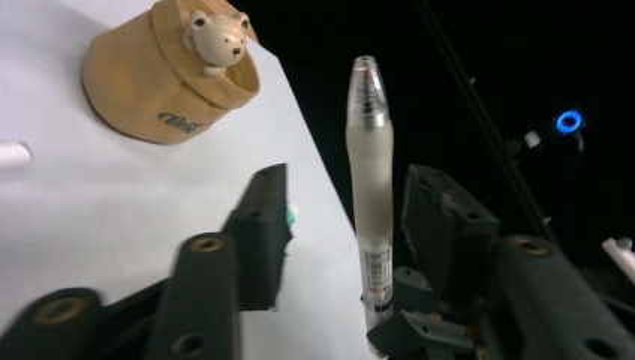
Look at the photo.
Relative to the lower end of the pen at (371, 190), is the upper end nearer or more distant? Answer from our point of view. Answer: Nearer
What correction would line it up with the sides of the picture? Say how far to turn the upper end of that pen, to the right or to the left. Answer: Turn it 3 degrees right
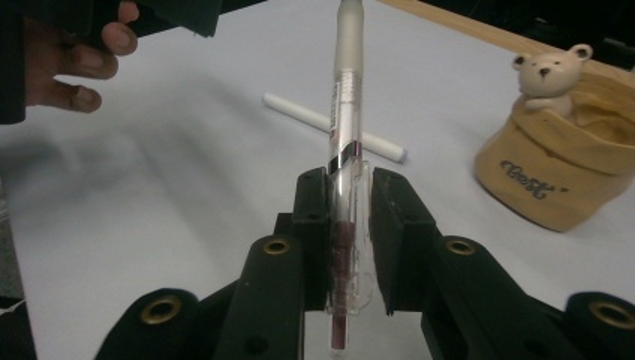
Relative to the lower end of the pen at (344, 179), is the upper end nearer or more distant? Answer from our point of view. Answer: More distant
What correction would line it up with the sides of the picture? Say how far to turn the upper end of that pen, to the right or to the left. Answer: Turn it 1 degree left
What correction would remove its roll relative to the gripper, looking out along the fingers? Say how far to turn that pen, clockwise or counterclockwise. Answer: Turn it 3 degrees CCW
